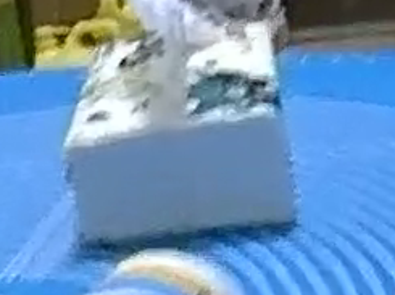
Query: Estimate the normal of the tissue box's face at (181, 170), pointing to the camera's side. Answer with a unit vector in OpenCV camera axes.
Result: (-0.04, 0.30, -0.95)
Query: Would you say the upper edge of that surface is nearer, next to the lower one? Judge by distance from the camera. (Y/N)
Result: Y
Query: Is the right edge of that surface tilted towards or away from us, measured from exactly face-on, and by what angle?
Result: towards us by 3 degrees
